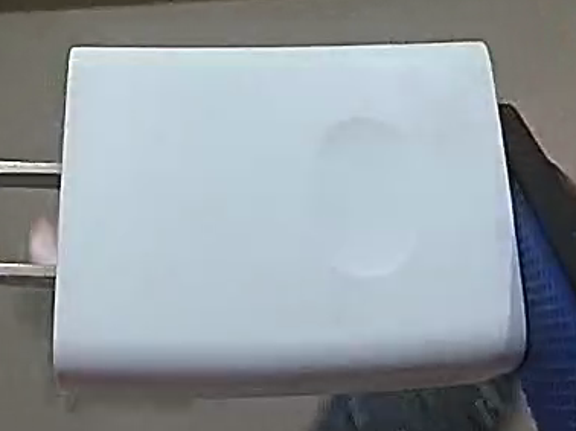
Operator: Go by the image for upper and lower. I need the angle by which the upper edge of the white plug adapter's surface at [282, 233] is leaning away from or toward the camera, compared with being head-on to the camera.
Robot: 18 degrees away.
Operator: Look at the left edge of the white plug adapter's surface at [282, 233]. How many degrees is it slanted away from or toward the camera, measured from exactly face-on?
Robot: 3 degrees toward.
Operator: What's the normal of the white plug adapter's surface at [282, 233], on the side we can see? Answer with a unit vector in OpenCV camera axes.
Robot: x=0.06, y=-0.32, z=-0.94
